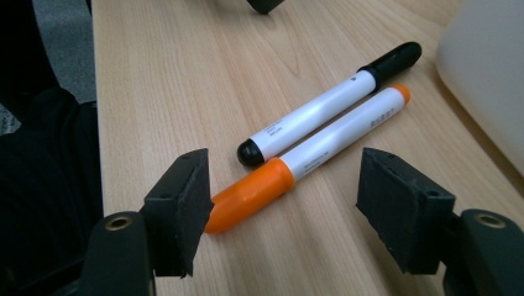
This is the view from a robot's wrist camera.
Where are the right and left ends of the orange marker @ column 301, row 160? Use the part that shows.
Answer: column 407, row 89 and column 202, row 226
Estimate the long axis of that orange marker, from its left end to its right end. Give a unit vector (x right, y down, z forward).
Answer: (0.81, -0.50, 0.30)
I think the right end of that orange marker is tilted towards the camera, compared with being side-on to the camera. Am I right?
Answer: No
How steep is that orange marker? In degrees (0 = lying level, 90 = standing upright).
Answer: 1 degree
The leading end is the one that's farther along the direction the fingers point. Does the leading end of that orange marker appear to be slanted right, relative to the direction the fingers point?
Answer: Yes
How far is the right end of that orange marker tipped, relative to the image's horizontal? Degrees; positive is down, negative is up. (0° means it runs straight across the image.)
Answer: -34
